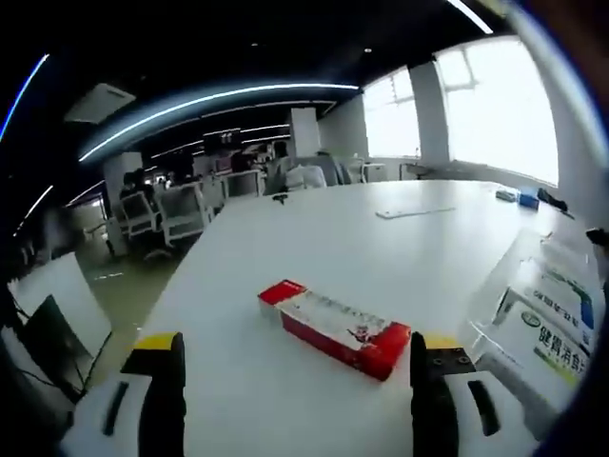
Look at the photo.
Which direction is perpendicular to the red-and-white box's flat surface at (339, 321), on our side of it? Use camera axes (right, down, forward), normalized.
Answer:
(-0.12, -0.93, -0.35)
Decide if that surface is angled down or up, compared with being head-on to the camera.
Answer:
up
